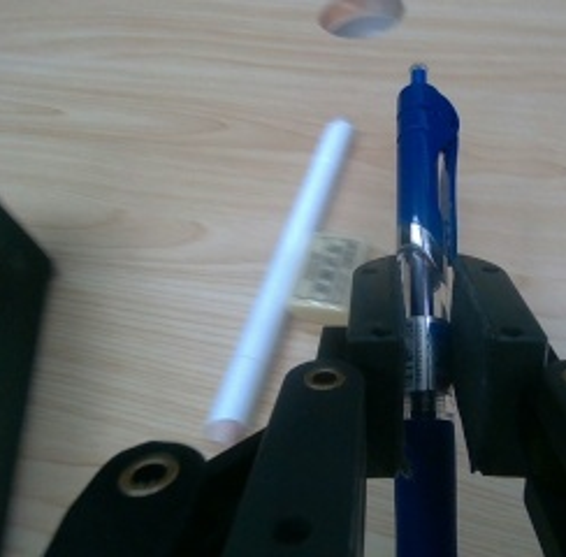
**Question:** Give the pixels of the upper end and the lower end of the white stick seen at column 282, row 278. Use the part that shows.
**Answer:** column 342, row 119 and column 219, row 443

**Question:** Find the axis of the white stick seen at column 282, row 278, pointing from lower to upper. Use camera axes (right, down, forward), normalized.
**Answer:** (0.30, -0.82, 0.49)

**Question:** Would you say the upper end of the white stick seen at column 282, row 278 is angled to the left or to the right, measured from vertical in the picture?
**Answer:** right

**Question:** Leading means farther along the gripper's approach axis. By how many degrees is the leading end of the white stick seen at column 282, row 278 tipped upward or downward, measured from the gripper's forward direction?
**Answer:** up by 39 degrees

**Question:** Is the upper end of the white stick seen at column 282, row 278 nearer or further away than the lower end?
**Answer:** further away

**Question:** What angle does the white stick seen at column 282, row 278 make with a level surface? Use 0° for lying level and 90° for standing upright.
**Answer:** 2 degrees

